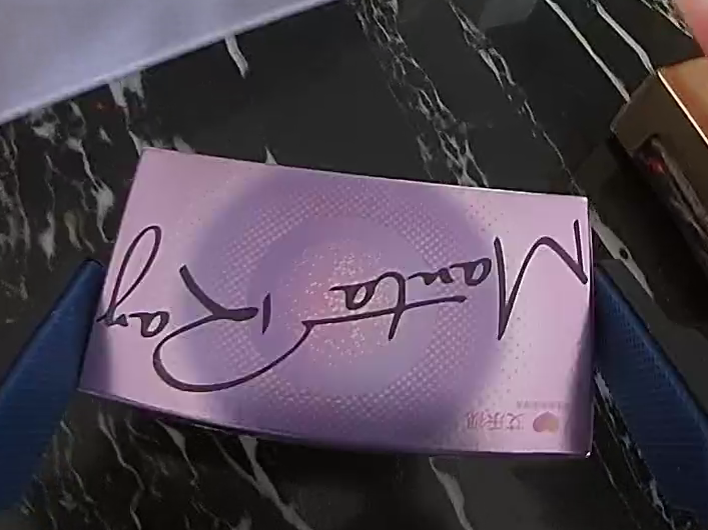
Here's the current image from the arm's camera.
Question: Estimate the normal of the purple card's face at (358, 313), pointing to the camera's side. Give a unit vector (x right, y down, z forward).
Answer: (0.01, -0.30, -0.96)

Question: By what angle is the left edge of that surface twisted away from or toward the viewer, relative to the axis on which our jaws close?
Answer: away by 2 degrees

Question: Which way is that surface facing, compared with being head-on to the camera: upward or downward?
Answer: up

